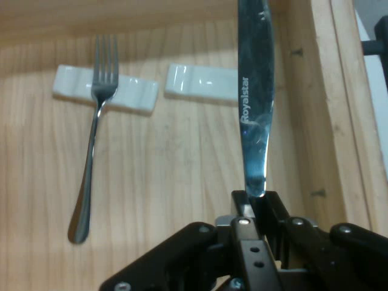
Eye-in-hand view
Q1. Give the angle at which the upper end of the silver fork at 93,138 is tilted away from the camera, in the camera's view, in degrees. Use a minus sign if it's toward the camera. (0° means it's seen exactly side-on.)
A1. 5

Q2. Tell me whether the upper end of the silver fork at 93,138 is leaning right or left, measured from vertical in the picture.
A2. right

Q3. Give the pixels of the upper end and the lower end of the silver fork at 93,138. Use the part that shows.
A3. 111,35 and 74,243

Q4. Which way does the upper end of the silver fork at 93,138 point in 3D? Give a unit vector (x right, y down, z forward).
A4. x=0.14, y=-0.98, z=0.11

